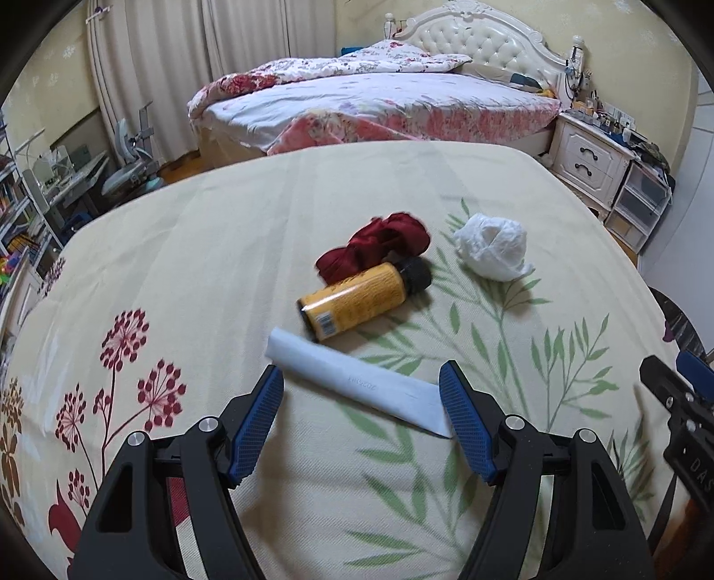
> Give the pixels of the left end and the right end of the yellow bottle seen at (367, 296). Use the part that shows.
(306, 325) and (427, 267)
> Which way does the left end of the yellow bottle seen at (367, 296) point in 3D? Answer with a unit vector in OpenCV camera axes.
[-0.87, 0.41, -0.27]
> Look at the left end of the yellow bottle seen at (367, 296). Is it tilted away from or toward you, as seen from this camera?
toward
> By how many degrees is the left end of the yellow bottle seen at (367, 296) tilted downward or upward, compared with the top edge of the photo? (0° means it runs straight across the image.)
26° down
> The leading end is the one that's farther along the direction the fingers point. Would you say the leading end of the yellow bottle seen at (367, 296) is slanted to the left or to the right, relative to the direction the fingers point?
right
